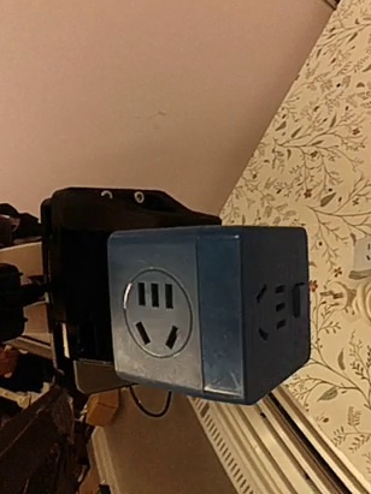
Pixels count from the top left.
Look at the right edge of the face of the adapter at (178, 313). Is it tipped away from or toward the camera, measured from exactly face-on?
toward

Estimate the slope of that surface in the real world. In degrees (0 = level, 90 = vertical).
34 degrees

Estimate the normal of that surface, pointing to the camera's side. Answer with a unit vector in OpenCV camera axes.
[-0.60, 0.03, -0.80]

